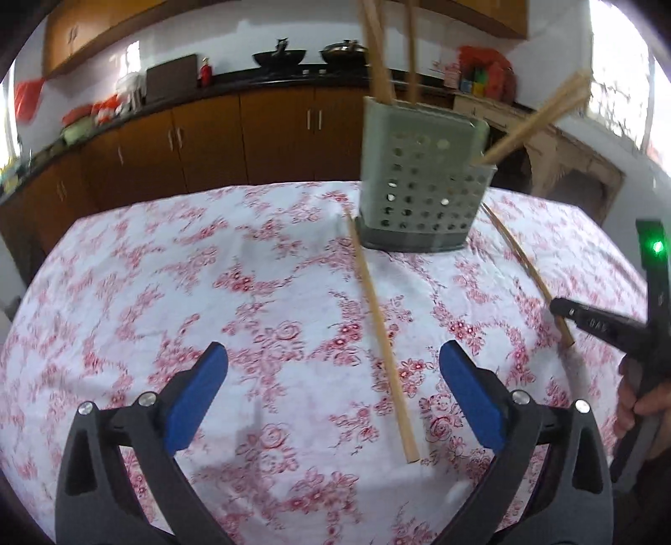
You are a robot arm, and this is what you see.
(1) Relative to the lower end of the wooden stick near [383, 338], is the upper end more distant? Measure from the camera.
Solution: Yes
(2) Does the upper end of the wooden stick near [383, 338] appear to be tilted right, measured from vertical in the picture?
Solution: No
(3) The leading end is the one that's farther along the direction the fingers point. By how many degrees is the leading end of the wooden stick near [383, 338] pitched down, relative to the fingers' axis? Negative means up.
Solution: -30
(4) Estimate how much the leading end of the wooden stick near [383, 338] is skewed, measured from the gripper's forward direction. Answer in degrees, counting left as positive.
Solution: 8
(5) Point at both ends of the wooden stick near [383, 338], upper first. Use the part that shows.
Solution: [346, 213] and [413, 462]
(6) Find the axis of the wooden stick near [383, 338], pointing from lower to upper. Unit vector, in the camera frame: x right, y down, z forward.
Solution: (-0.13, -0.70, 0.70)
